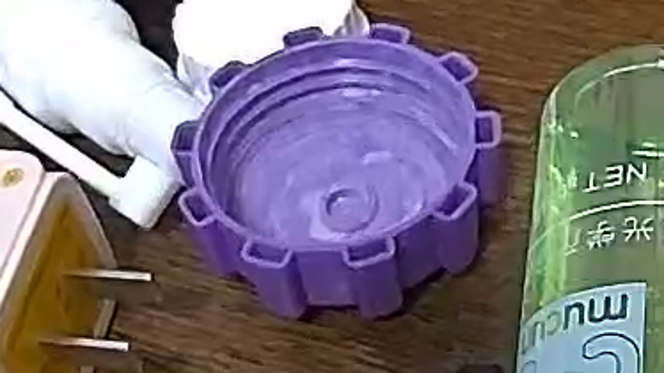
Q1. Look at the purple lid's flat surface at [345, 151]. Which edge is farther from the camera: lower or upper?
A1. The upper edge.

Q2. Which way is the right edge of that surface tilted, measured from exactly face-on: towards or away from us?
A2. Towards us.

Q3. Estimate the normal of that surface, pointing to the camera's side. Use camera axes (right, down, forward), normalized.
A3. x=-0.23, y=-0.60, z=-0.77

